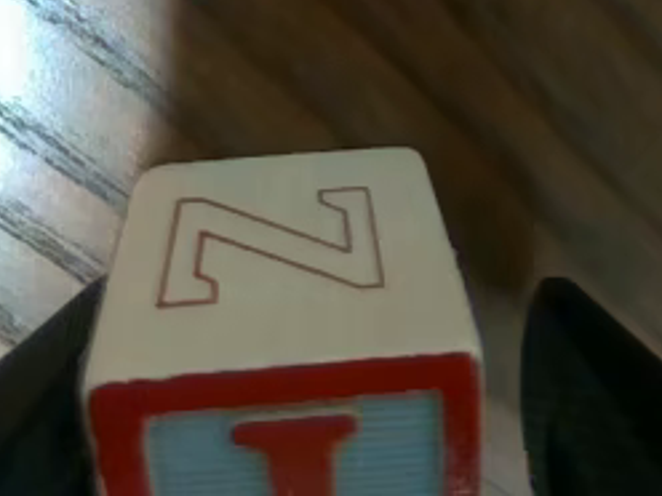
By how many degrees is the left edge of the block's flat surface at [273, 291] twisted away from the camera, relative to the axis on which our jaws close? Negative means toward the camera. 4
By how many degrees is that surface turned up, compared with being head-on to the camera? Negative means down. 51
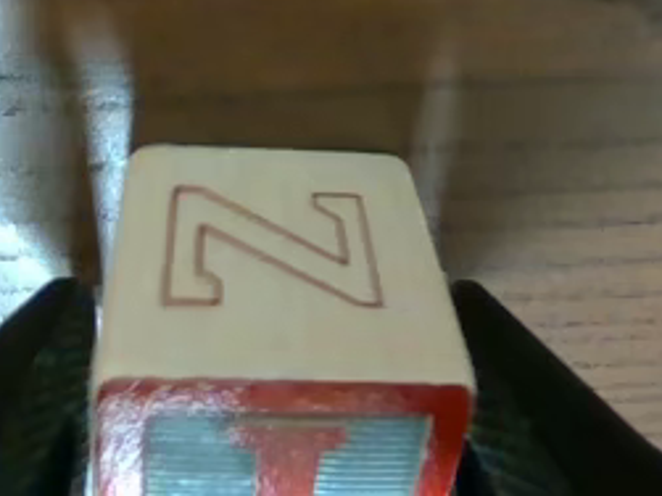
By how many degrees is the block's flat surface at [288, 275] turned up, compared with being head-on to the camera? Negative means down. 44
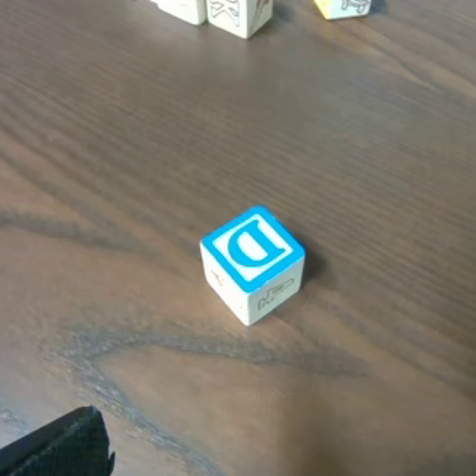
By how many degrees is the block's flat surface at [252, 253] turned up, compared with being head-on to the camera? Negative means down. 29
